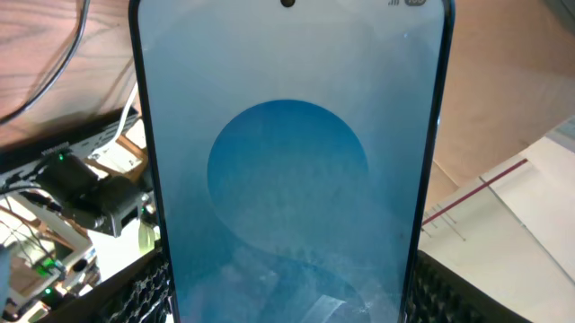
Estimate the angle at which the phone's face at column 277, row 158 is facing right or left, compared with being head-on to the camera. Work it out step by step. Normal (right, down, forward): (-0.03, 0.30, -0.95)
Result: Left by 4 deg.
